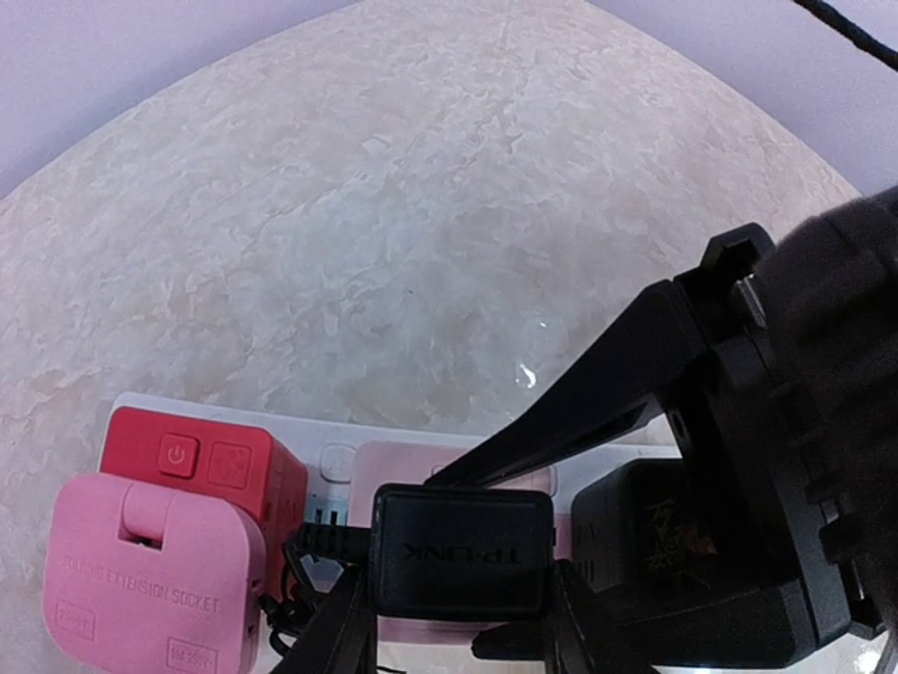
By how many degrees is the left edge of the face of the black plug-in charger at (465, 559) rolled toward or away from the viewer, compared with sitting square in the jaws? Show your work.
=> Normal (right, down, forward): [0.02, -0.41, -0.91]
Line between the fingertips: [1.00, -0.02, -0.01]
Result: 2° toward the viewer.
